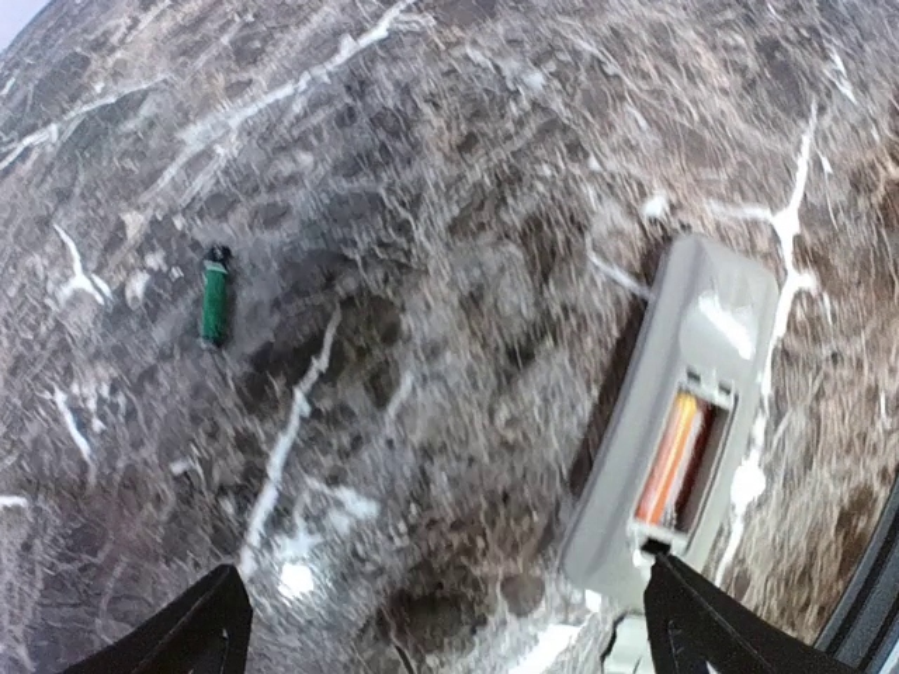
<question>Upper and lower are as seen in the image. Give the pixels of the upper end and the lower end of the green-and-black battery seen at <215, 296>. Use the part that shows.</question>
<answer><218, 246> and <214, 347></answer>
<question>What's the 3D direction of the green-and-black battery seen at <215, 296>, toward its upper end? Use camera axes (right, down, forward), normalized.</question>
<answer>(-0.06, -0.99, 0.15)</answer>
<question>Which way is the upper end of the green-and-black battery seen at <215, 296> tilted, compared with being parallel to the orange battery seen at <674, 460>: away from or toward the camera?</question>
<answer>away from the camera</answer>
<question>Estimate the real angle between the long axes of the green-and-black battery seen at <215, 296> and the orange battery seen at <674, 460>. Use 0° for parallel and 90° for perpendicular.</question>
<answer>27 degrees</answer>
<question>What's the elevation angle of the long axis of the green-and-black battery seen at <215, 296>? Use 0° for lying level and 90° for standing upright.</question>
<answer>5 degrees</answer>
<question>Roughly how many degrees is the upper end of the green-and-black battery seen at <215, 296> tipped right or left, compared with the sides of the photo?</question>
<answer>2 degrees right</answer>
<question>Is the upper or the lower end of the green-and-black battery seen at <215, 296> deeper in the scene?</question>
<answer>the upper end</answer>
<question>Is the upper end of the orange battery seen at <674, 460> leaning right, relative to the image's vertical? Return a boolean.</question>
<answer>true</answer>
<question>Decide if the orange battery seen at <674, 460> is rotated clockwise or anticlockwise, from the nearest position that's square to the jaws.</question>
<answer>clockwise</answer>
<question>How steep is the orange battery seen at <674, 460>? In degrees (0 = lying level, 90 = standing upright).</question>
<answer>0 degrees</answer>
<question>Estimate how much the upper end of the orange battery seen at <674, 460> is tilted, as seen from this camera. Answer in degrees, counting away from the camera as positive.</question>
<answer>8</answer>
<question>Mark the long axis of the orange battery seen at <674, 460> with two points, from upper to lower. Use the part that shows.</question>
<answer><696, 395> and <650, 524></answer>
